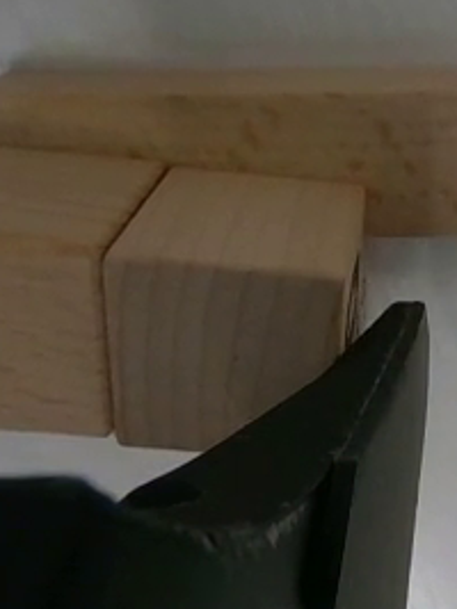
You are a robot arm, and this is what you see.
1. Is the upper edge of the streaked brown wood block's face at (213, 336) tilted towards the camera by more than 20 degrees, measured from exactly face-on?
Yep.
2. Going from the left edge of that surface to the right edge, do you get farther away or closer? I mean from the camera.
Closer.
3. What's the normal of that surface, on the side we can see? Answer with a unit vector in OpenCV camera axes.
(-0.21, 0.46, -0.86)
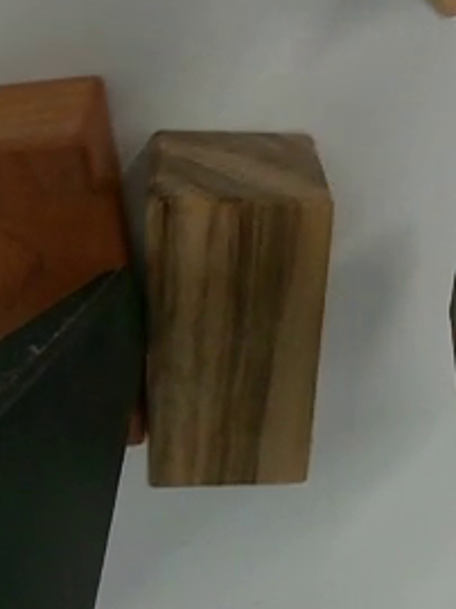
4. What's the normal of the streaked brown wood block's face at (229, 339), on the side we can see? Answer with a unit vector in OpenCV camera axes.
(0.04, 0.54, -0.84)
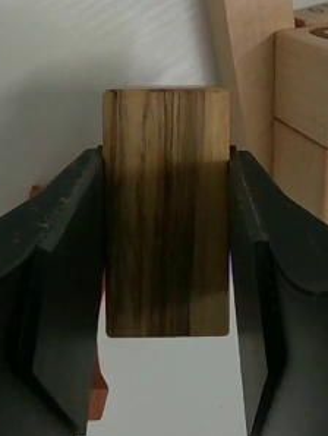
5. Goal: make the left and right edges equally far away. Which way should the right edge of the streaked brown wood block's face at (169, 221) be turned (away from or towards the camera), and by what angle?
Turn it towards the camera by 3 degrees.
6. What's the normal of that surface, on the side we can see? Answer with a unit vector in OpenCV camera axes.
(0.05, 0.33, -0.94)
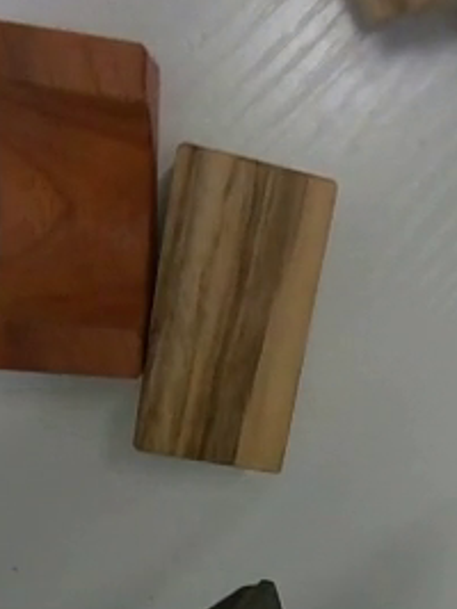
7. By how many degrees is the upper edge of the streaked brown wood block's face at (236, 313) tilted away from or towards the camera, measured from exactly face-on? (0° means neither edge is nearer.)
Towards by 9 degrees.
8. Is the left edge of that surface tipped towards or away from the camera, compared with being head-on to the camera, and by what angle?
0 degrees.
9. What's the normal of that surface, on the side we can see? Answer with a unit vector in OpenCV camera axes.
(-0.01, 0.15, -0.99)
